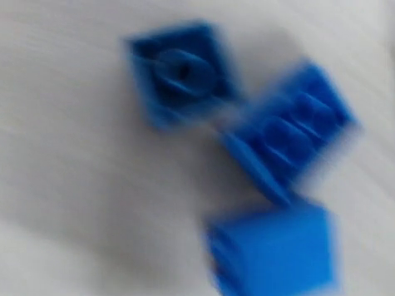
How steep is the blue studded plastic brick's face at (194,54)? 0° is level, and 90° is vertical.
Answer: 4°
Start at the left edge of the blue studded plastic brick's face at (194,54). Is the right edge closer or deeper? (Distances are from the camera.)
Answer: deeper
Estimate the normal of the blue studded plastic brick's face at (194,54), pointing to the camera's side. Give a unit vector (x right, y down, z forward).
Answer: (0.31, -0.04, -0.95)
